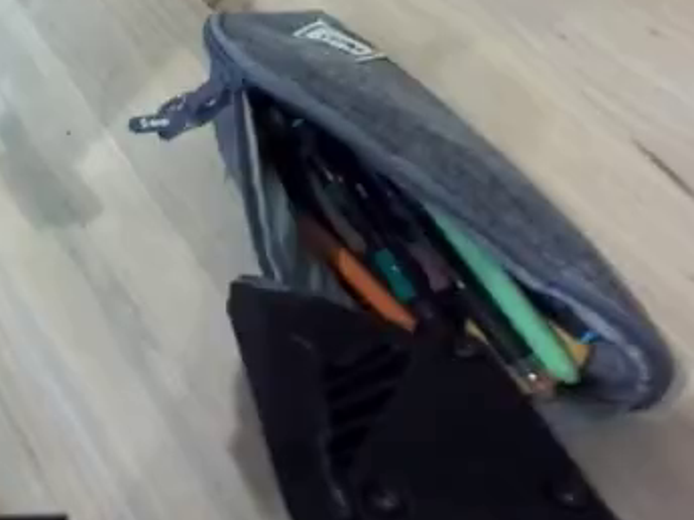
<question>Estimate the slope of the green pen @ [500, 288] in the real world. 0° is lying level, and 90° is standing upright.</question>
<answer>10 degrees</answer>
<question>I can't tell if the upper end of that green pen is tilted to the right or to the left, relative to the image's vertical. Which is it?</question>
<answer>To the left</answer>
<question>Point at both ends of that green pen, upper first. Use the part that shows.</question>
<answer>[431, 203] and [576, 381]</answer>
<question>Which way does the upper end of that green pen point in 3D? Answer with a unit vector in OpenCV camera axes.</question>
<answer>(-0.58, -0.82, 0.04)</answer>
